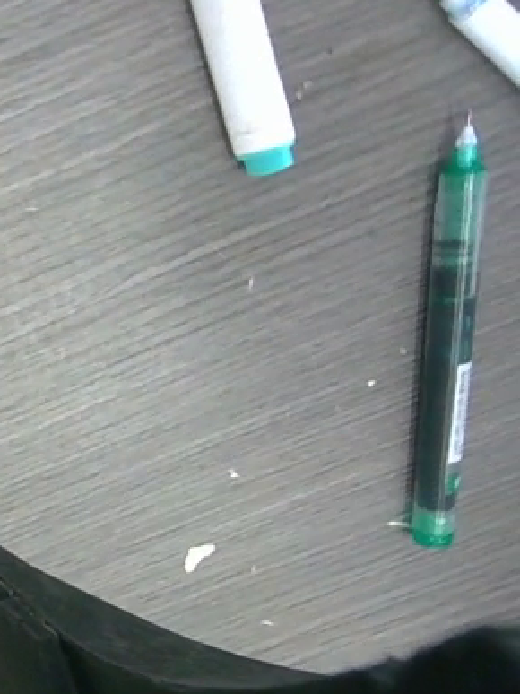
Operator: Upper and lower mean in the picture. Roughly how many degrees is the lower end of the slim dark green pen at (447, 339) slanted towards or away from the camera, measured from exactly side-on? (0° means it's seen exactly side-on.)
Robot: 19° away.
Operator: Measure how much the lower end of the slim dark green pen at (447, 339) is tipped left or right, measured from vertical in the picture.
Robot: 5° left.
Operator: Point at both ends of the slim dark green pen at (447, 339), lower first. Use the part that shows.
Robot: (429, 548) and (467, 117)
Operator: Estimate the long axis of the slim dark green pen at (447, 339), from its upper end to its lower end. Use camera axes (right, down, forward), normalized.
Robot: [0.02, 0.95, 0.31]
